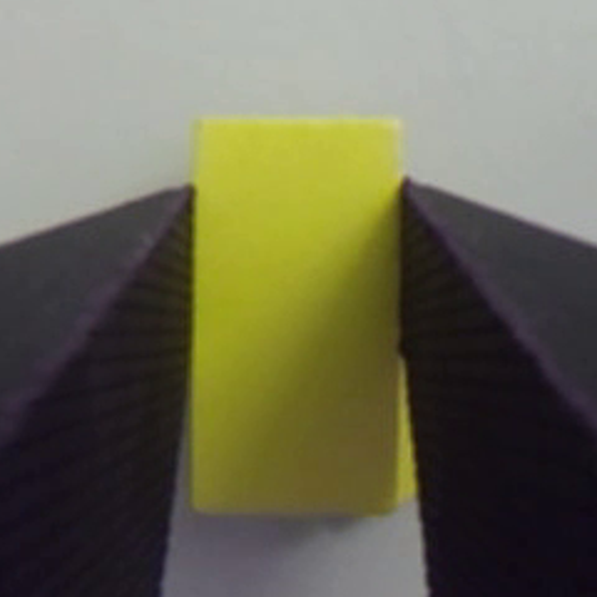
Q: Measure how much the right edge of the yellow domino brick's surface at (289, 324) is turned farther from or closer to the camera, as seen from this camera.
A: 2 deg farther
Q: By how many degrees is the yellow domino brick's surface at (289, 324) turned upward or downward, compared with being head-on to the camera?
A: 11 deg down
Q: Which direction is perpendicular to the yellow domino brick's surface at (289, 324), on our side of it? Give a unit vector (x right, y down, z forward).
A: [0.03, 0.17, -0.98]
